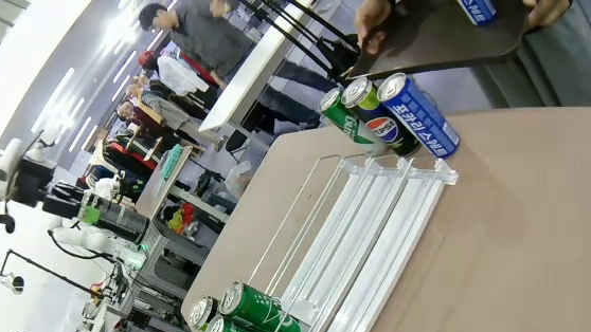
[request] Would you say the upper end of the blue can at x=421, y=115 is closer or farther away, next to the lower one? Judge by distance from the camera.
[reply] closer
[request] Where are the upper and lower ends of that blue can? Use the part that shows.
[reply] x=387, y=78 and x=452, y=155
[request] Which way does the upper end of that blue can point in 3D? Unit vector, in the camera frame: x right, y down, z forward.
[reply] [-0.72, -0.61, -0.32]
